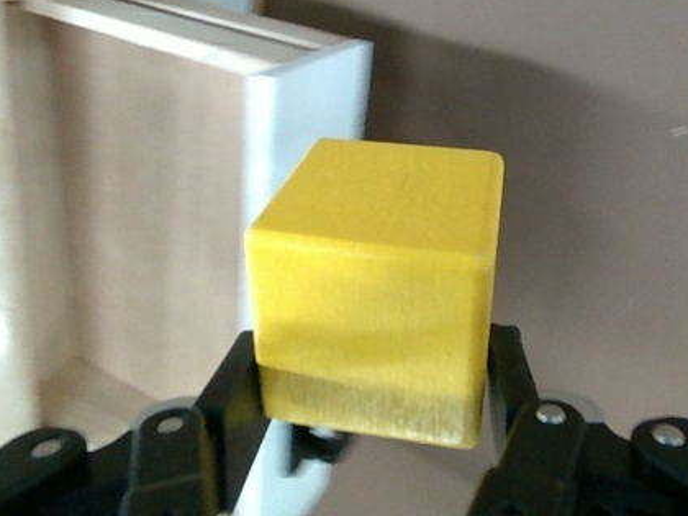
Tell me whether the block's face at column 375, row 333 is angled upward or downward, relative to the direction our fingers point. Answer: Down.
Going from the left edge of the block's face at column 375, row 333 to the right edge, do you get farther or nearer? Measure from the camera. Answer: Nearer.
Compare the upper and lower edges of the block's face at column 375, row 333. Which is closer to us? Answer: The upper edge.
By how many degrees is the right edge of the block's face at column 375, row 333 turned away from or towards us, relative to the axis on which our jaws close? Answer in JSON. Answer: {"direction": "towards", "degrees": 7}
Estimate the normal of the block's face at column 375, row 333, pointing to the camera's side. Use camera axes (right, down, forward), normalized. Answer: (-0.22, 0.54, -0.81)
